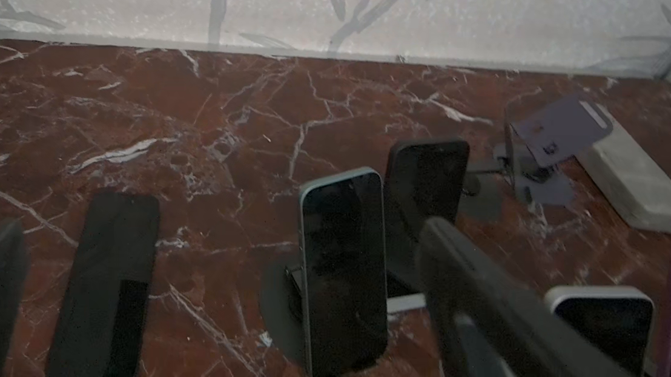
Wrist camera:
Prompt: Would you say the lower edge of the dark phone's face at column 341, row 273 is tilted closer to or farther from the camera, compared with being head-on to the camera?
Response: farther from the camera

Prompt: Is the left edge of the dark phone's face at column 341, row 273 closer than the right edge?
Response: yes

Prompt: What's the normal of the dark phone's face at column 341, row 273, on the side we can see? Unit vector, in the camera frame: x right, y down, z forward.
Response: (0.55, 0.39, -0.74)

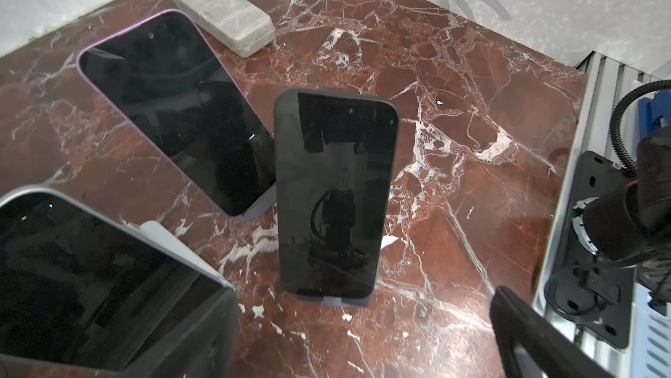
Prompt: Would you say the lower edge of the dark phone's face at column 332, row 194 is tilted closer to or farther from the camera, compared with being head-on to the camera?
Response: farther from the camera

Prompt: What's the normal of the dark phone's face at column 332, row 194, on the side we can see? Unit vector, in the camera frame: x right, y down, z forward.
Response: (-0.05, 0.50, -0.86)

